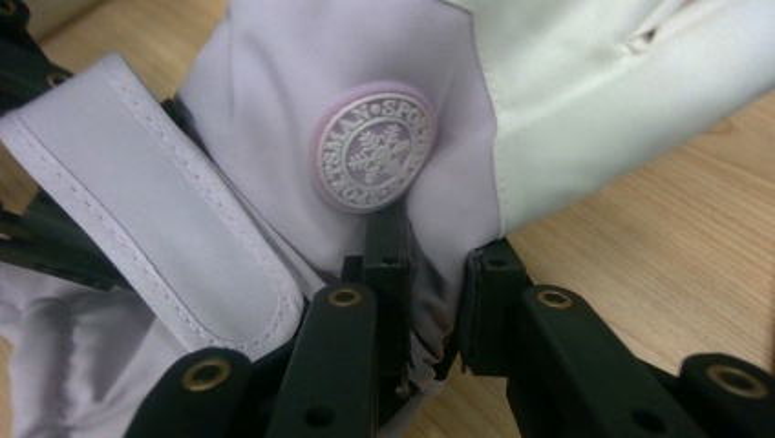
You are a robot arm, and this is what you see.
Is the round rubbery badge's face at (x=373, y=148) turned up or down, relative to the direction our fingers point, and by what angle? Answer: 17 degrees down
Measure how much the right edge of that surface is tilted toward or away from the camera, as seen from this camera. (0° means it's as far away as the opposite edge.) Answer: 14 degrees away
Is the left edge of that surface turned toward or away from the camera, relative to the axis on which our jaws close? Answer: toward
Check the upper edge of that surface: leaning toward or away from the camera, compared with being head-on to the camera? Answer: toward
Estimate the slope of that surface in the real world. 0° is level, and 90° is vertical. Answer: 59 degrees
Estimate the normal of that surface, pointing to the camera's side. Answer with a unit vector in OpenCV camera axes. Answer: (0.25, 0.56, -0.79)
